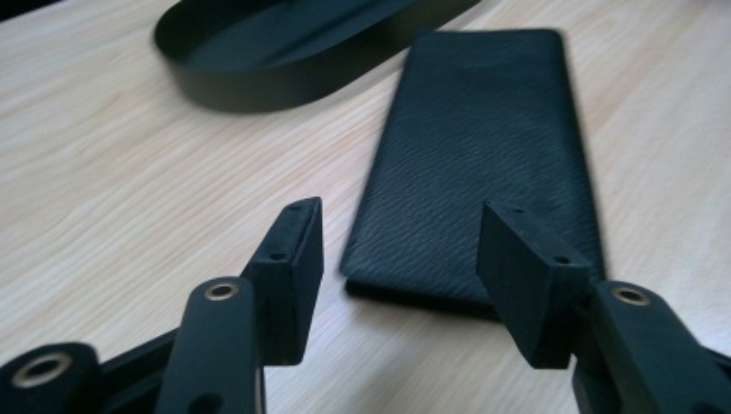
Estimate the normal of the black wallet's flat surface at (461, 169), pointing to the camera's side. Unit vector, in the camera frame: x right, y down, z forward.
x=-0.09, y=-0.61, z=-0.78
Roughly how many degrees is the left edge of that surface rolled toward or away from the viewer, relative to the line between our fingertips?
5° away from the viewer
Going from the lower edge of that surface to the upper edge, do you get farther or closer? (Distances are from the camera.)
farther
